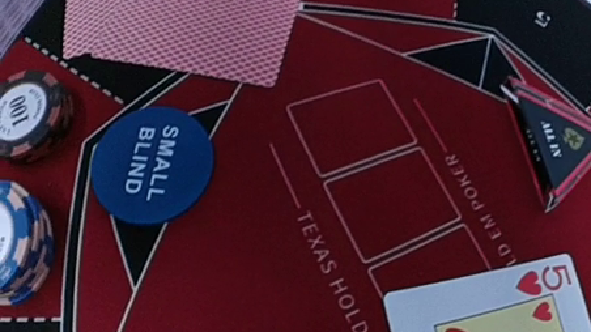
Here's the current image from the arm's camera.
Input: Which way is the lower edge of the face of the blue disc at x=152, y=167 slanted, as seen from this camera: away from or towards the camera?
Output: towards the camera
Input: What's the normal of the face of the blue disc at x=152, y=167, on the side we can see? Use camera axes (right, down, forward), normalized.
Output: (0.10, -0.45, -0.89)
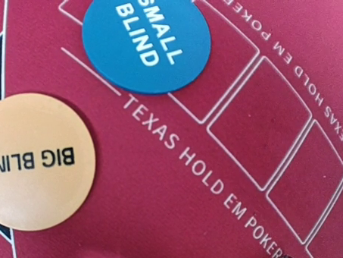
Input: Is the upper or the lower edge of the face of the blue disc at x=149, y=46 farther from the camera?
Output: the upper edge
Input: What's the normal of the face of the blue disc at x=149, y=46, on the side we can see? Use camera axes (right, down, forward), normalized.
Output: (0.25, -0.12, -0.96)
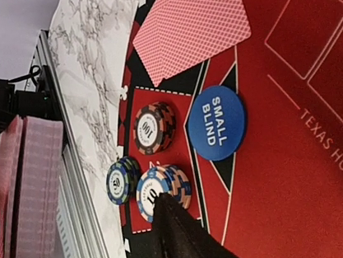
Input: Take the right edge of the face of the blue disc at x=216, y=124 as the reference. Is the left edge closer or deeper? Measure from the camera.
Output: deeper
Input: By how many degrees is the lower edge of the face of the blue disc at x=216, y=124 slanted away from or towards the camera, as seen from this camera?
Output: 2 degrees towards the camera
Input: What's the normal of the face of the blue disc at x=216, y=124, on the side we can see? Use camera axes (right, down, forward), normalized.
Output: (-0.73, -0.03, -0.68)
